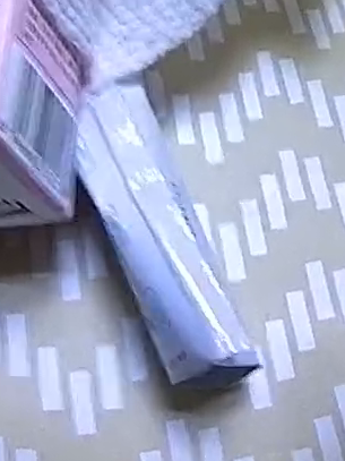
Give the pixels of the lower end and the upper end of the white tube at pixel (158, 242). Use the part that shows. (216, 392) and (103, 88)
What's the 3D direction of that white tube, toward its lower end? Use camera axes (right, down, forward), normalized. (0.32, 0.86, -0.39)
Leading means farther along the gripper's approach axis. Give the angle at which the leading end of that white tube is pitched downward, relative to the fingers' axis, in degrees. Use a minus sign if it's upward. -28
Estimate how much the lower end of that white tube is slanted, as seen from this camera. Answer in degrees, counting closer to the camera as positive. 24
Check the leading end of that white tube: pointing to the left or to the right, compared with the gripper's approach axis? left
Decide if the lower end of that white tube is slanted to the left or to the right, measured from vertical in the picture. right
